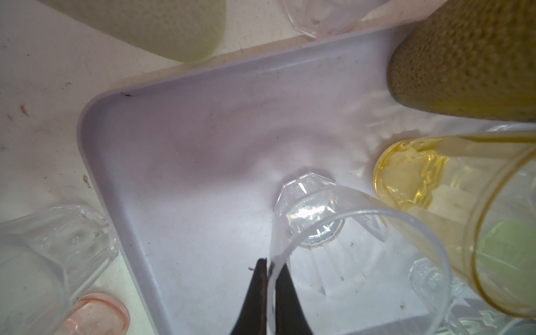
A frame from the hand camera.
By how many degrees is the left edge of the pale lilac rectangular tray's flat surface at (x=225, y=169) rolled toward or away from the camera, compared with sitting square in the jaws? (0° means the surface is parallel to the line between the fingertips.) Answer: 3° toward the camera
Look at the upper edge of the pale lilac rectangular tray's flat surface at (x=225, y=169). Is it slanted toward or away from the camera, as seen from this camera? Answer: toward the camera
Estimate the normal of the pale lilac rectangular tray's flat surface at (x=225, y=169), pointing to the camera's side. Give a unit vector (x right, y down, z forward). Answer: x=0.06, y=0.22, z=-0.97
